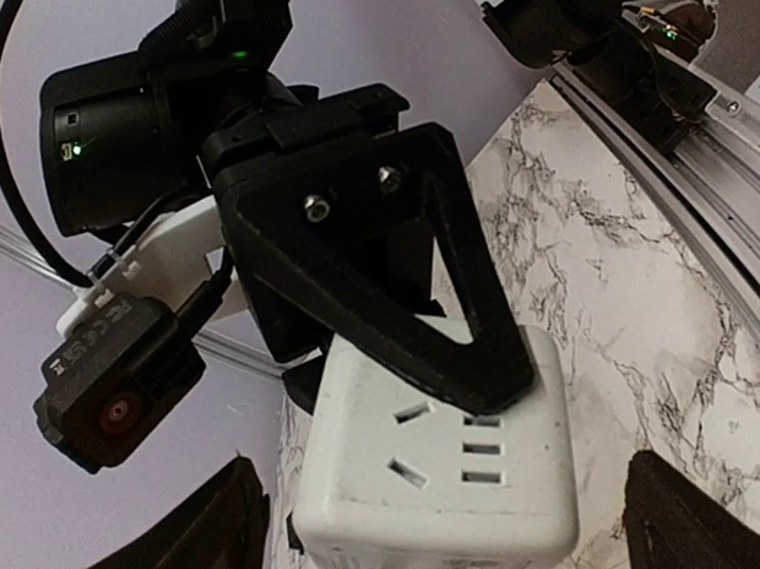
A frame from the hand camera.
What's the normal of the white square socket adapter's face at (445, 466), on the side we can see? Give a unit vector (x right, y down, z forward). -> [0.01, -0.70, -0.72]
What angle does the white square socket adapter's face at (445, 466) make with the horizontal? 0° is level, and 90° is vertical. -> 58°.
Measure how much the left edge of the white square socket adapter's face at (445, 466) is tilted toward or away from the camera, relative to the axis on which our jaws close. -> Toward by 7°.
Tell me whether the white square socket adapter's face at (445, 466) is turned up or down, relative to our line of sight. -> Up.
